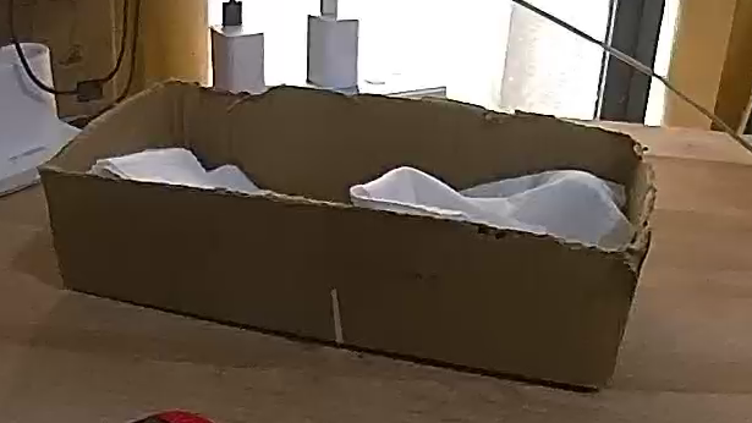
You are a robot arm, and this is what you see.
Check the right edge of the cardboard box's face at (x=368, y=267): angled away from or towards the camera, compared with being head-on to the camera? Towards
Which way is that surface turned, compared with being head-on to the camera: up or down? Down
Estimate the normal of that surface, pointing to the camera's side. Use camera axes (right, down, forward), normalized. [-0.30, 0.54, -0.79]
